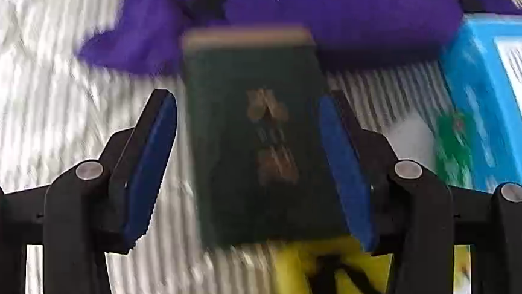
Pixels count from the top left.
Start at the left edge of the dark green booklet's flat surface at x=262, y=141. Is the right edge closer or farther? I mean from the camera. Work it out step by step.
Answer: Normal (right, down, forward): [0.15, -0.27, -0.95]
Result: farther
